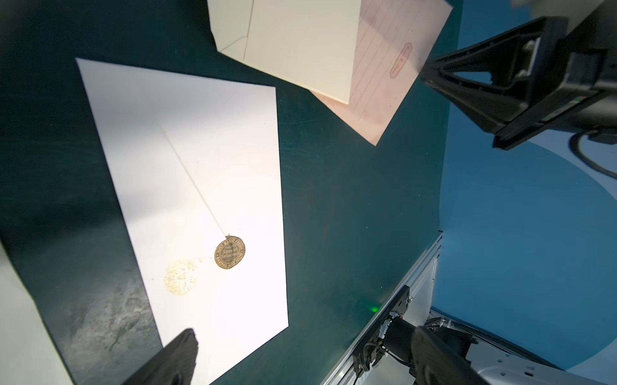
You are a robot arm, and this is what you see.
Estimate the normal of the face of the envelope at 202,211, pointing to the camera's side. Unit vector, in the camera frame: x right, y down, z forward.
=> x=0.68, y=0.19, z=-0.71
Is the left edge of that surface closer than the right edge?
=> yes
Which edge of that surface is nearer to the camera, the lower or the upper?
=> the upper edge
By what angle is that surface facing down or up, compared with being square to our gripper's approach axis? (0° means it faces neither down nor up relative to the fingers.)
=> up by 8°
